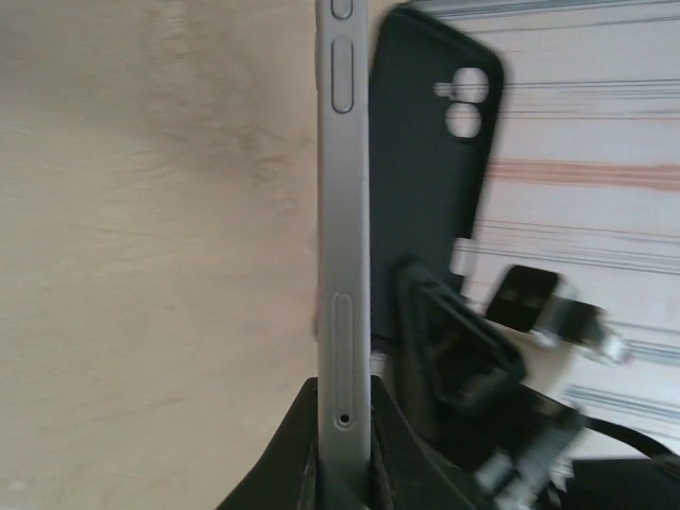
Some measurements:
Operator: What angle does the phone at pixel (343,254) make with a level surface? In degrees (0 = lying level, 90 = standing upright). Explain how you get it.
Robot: Ends: upper (343,0); lower (343,509)
Axis, lower to upper (right, down, forward): (0.00, -1.00, -0.01)
Up: (0.93, 0.12, -0.36)
Result: 7 degrees
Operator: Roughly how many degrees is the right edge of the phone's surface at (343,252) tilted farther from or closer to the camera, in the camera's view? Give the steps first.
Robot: Normal (right, down, forward): (0.09, 0.01, -1.00)
Result: 6 degrees farther
